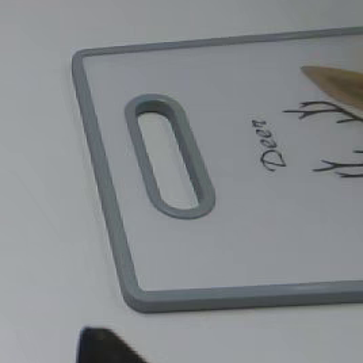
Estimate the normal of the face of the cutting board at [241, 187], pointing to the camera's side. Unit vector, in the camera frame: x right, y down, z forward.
x=0.18, y=-0.66, z=-0.73
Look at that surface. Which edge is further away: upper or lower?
upper
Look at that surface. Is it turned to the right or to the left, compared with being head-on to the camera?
right
